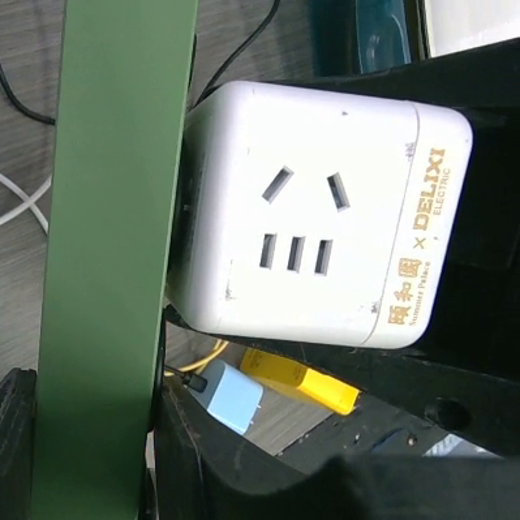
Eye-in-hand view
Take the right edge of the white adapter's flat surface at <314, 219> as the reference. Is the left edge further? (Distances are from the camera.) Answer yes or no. no
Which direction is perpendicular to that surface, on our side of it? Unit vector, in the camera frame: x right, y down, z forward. x=0.36, y=0.12, z=-0.92
